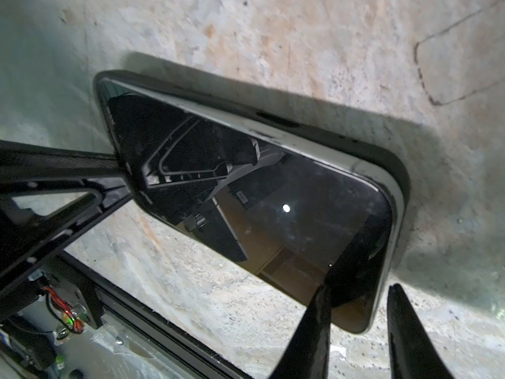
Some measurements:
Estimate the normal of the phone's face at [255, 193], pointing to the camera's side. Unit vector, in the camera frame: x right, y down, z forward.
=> (-0.66, 0.47, -0.58)
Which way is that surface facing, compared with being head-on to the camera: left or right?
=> left
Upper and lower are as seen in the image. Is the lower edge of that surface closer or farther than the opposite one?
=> farther
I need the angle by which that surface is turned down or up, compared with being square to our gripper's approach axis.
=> up by 2 degrees
